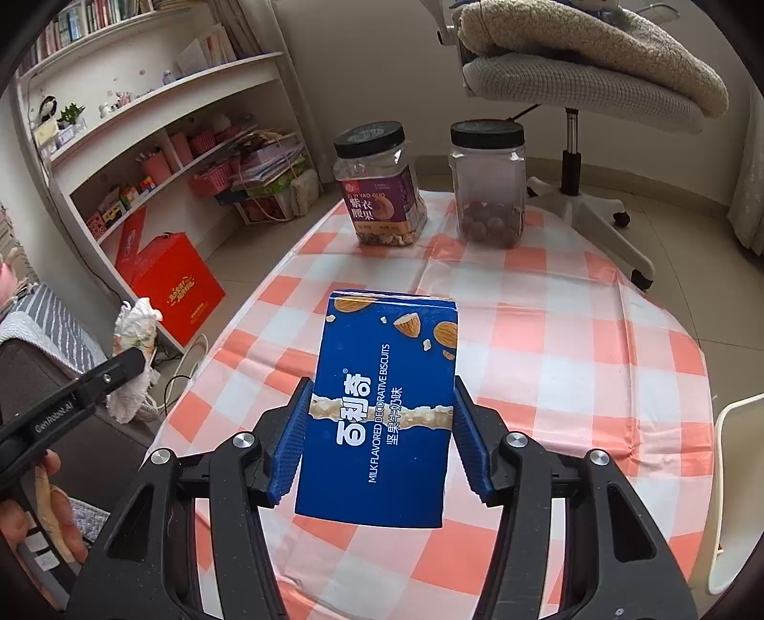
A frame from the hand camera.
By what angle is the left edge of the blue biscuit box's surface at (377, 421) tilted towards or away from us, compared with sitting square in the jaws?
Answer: 2° away from us
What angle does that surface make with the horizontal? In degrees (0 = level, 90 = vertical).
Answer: 22°
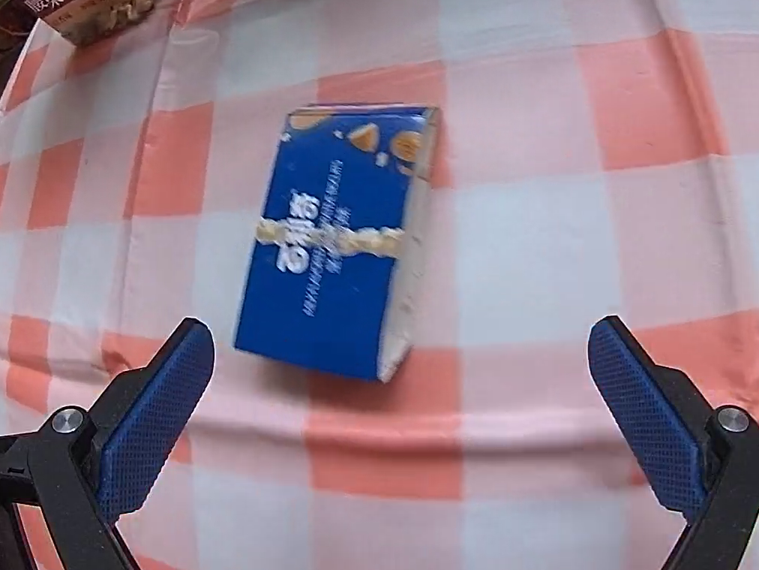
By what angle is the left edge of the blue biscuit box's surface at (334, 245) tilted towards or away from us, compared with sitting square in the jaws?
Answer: 14° away from us
